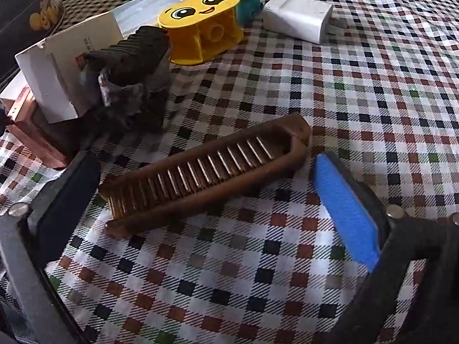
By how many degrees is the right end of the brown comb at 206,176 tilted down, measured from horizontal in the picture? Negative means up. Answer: -23
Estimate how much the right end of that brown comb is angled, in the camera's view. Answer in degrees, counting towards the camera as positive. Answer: -6
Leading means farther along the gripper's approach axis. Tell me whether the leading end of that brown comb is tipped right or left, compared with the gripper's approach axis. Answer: Right
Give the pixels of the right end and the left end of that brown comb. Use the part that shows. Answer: 309,127 and 99,215
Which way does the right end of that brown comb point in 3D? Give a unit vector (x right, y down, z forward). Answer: (0.90, -0.41, 0.16)
